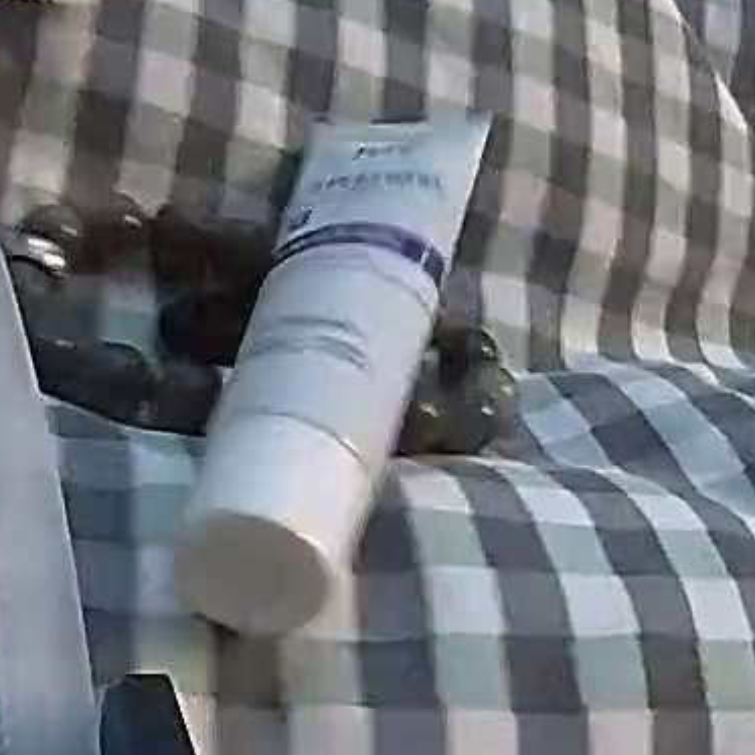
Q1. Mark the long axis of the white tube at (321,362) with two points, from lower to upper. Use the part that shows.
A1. (236,632) and (395,89)

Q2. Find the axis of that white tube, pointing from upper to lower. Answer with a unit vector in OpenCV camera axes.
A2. x=-0.15, y=0.61, z=-0.78

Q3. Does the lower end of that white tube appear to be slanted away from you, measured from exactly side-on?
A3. No.

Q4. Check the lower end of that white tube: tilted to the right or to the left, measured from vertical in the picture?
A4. To the left.

